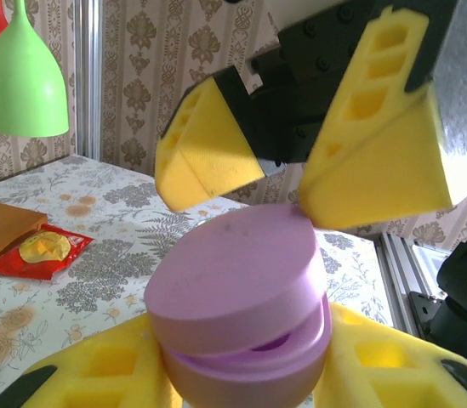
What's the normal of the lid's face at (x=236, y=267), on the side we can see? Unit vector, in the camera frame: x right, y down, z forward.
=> [-0.27, -0.90, -0.34]
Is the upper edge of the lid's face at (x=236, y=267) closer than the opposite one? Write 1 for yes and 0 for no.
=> 0
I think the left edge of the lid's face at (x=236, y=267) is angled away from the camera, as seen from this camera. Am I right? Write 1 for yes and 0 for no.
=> 1
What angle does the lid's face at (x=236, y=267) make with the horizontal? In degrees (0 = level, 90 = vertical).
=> 27°
